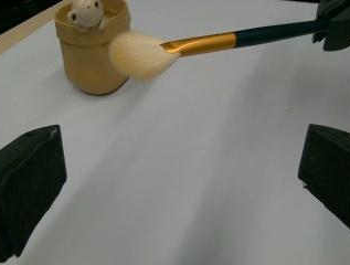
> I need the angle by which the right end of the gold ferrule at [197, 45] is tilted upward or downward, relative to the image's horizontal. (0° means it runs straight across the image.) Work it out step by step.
Ends: right [235, 40]; left [161, 49]
Result: up by 7 degrees
